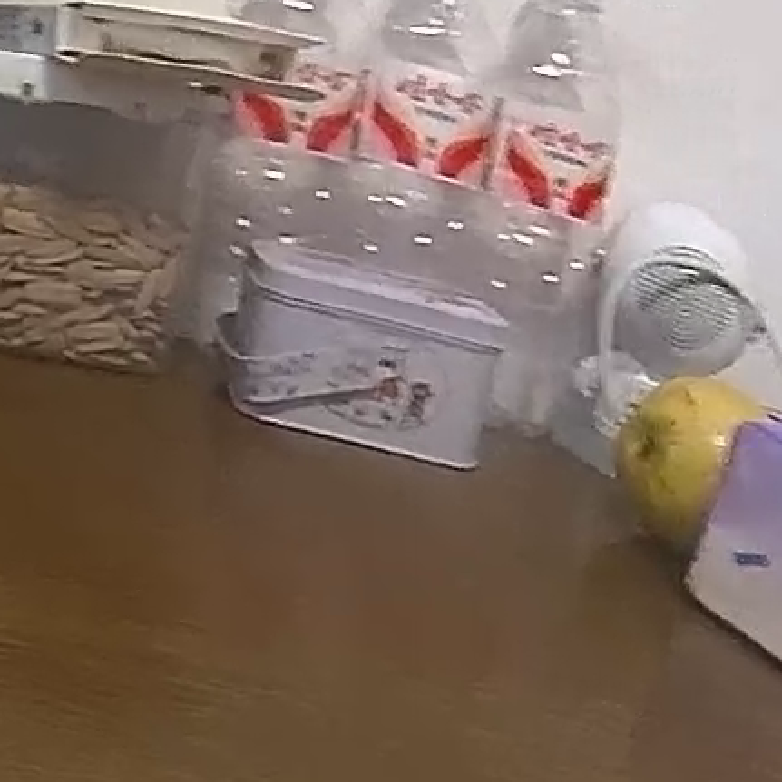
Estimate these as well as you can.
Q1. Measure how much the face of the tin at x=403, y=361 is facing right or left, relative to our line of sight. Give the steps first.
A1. Normal (right, down, forward): [0.23, 0.20, -0.95]
Result: 14° right

